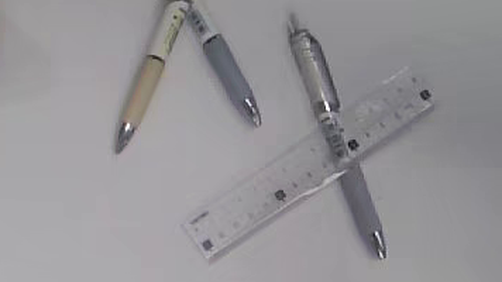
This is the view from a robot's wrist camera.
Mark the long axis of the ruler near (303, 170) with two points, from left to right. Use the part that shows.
(196, 245) and (427, 84)
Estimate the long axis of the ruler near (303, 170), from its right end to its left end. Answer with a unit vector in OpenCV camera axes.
[-0.75, 0.51, -0.43]
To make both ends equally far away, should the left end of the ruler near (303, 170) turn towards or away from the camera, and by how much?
Turn it 28° away from the camera
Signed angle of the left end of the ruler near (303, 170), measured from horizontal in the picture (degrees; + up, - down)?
-35
